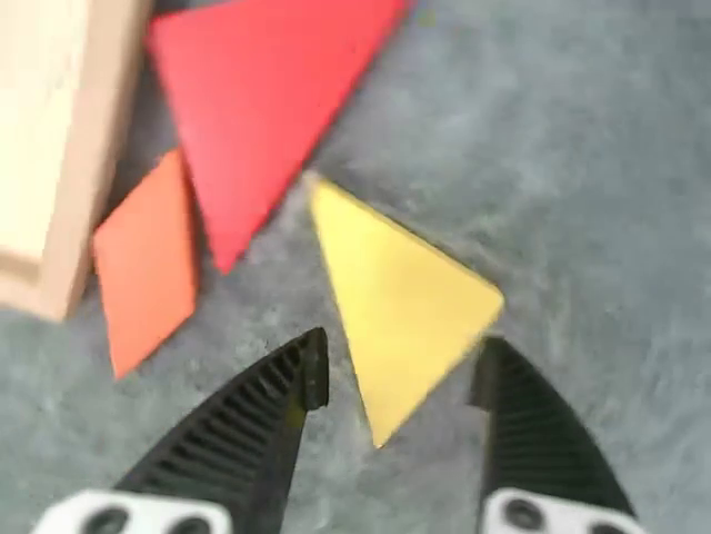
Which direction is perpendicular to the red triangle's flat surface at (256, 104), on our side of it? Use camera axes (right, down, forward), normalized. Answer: x=0.04, y=0.36, z=-0.93
